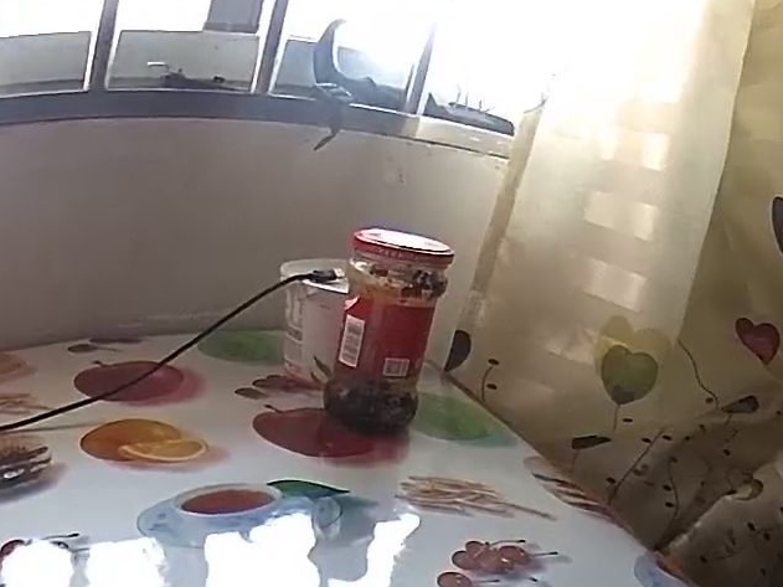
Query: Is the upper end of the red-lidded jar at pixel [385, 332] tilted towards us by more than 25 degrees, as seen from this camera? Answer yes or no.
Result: no
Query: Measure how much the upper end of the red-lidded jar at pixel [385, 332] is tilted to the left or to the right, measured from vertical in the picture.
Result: to the right by 13 degrees
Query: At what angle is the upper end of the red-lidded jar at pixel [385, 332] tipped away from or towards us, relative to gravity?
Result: away from us by 1 degree
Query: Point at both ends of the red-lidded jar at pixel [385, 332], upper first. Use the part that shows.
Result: [408, 233] and [363, 432]
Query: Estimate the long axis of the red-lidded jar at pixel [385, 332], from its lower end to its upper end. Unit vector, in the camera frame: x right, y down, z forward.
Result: (0.20, -0.96, -0.22)
